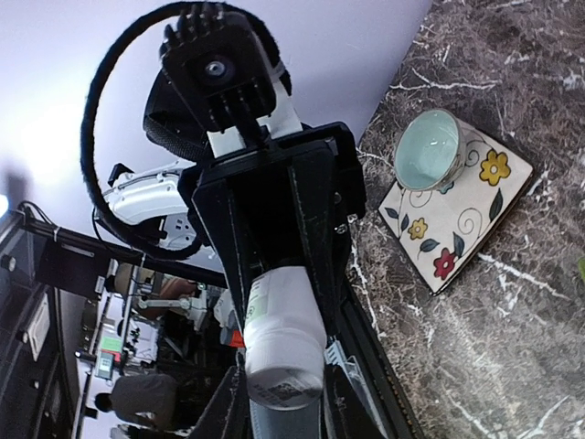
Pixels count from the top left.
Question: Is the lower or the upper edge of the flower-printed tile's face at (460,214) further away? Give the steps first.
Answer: Normal (right, down, forward): [-0.88, -0.31, -0.37]
Result: the upper edge

